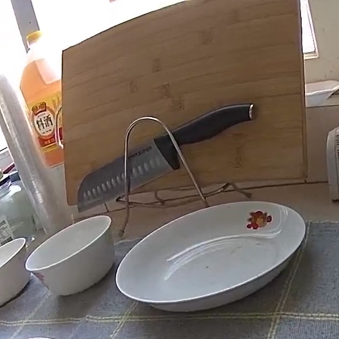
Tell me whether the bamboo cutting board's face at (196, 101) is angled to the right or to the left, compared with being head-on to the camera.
Left
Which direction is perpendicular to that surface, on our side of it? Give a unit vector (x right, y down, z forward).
x=-0.57, y=-0.01, z=-0.82
